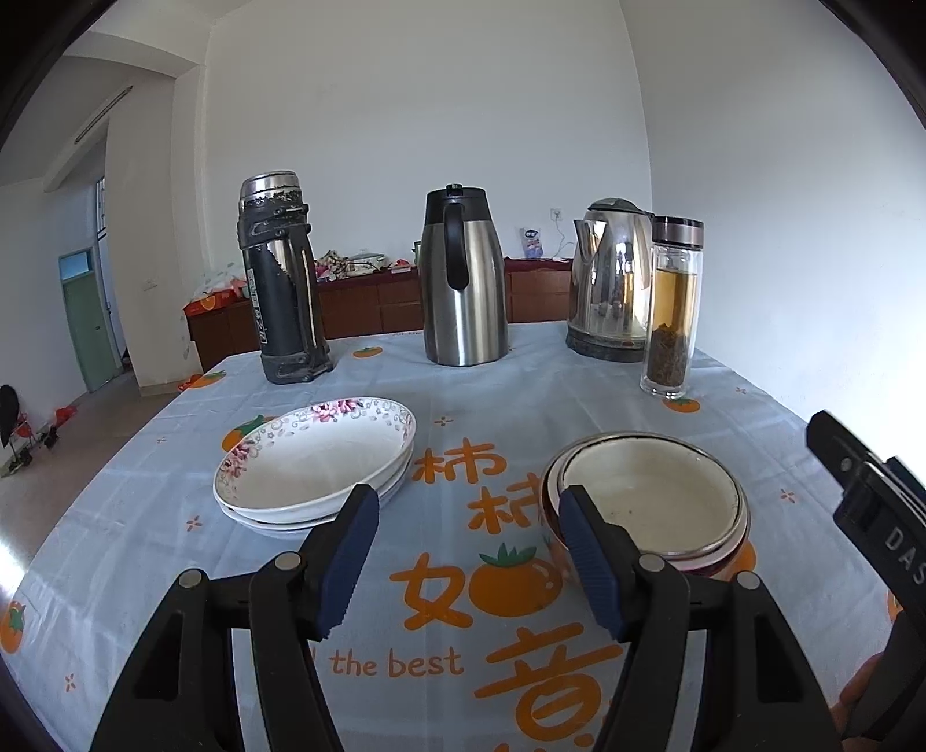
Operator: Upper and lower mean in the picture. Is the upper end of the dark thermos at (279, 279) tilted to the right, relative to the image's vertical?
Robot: no
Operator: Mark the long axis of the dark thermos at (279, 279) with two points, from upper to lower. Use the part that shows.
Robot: (265, 173) and (303, 383)
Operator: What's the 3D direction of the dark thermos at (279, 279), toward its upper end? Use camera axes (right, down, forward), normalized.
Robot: [-0.10, -0.92, -0.38]
